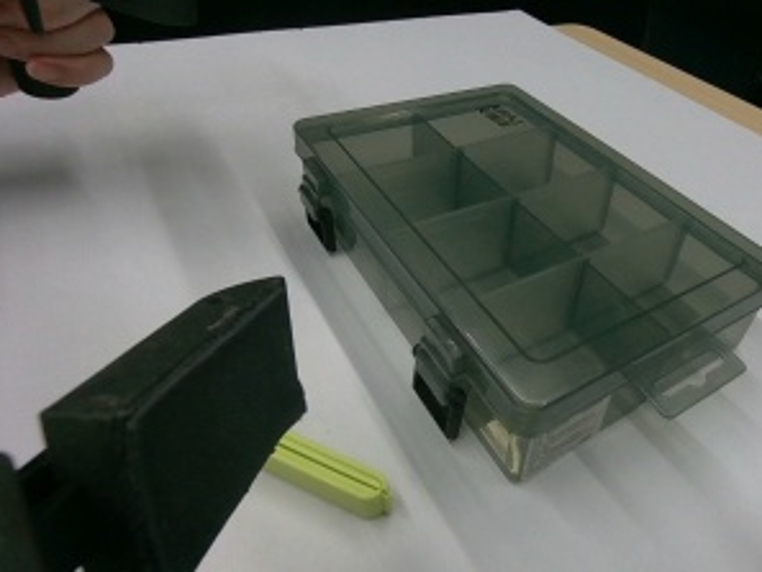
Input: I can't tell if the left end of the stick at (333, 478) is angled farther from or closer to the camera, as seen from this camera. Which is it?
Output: farther from the camera
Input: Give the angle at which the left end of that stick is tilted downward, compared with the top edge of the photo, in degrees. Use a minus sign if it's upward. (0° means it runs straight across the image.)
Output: -26
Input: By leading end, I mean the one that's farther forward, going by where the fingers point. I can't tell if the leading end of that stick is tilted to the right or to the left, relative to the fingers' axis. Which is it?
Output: to the left
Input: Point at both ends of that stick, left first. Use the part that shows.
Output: (274, 449) and (392, 506)
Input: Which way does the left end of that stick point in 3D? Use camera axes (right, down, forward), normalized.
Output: [-0.84, -0.33, 0.43]
